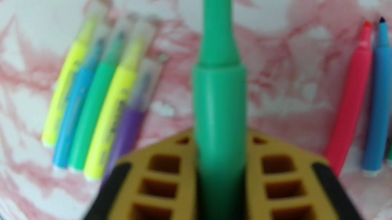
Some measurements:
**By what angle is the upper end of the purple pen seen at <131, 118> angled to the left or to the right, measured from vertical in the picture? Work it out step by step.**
Ends: upper <160, 52>; lower <107, 183>
Result: 22 degrees right

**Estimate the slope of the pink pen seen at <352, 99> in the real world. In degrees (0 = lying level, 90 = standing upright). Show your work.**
Ends: lower <327, 173>; upper <367, 21>
Axis, upper to lower (right, down, forward): [-0.34, 0.94, 0.08]
Up: [-0.16, 0.05, -0.99]
Result: 2 degrees

